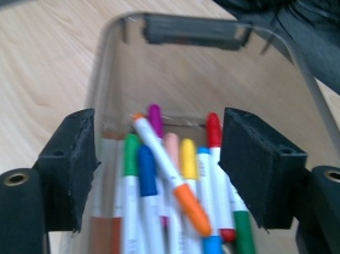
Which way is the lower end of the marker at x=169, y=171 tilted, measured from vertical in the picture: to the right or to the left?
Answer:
right
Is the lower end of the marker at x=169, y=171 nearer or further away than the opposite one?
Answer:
nearer
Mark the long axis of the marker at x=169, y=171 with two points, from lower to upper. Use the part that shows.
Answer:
x=208, y=235 and x=135, y=115
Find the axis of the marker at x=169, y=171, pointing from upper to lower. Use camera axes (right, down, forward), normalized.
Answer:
x=0.53, y=0.81, z=-0.27
